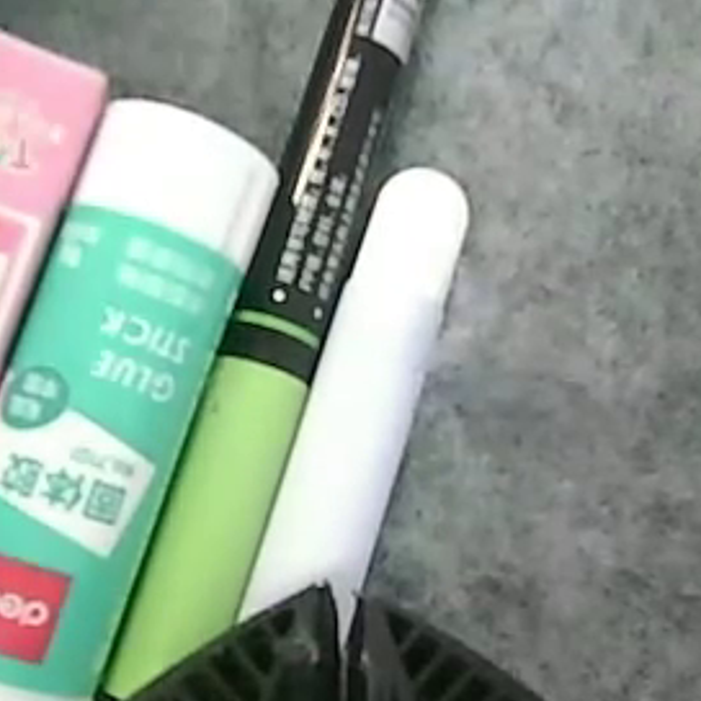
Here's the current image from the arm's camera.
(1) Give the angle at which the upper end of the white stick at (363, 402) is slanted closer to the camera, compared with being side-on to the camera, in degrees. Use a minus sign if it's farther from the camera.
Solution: -6
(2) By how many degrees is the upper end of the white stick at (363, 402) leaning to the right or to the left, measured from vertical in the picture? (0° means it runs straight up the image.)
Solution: 17° right
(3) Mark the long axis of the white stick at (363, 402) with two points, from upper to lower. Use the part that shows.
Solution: (434, 170) and (292, 632)
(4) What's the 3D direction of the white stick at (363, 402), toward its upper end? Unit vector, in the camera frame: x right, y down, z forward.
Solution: (0.30, -0.94, 0.14)
